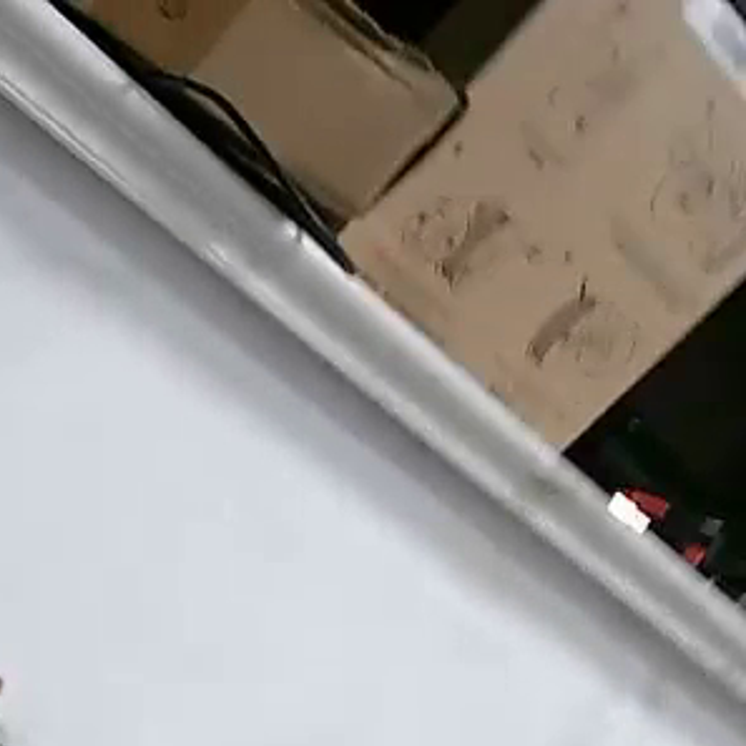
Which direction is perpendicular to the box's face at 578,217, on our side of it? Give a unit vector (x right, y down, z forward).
(0.49, 0.39, -0.78)
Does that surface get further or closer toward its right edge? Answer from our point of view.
further
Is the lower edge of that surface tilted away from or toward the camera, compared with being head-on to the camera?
away from the camera
